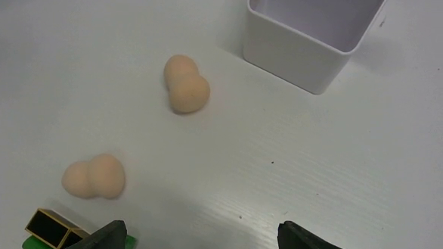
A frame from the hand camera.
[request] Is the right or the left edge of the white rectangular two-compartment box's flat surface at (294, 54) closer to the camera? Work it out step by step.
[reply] Normal (right, down, forward): x=-0.48, y=0.82, z=-0.30
Result: the right edge
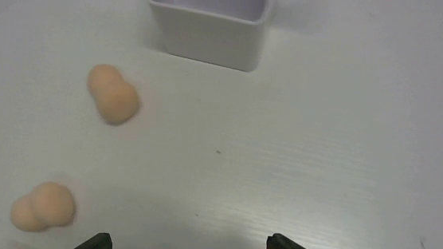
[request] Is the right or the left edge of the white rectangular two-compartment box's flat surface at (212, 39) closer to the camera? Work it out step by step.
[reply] Normal (right, down, forward): x=-0.27, y=0.91, z=-0.31
Result: the right edge
